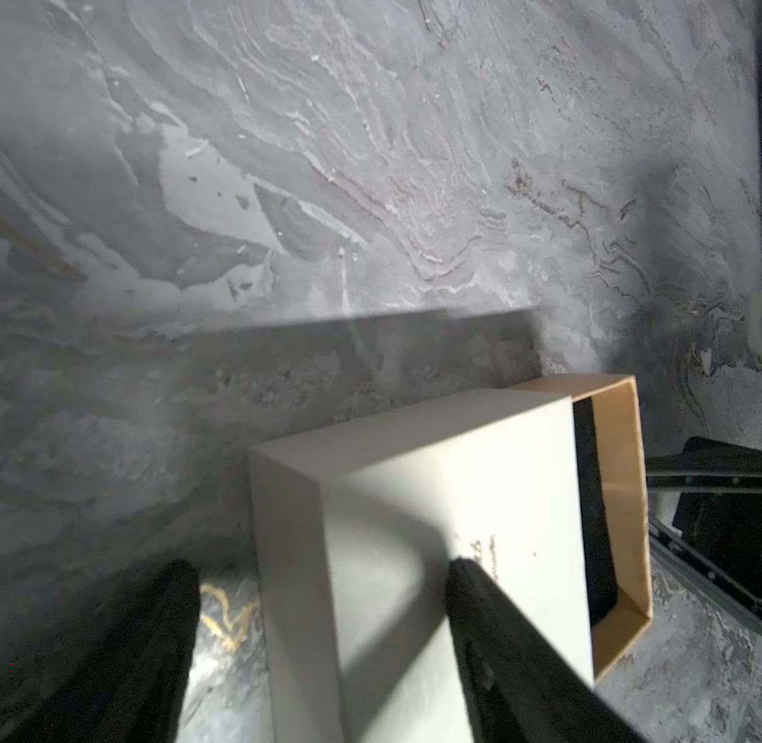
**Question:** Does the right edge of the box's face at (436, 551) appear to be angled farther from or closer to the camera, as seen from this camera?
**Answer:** Farther.

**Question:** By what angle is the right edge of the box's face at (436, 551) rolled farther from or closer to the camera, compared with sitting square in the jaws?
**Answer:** 32° farther.

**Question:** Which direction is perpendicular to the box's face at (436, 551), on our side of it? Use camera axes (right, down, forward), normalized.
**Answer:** (0.65, 0.01, -0.76)

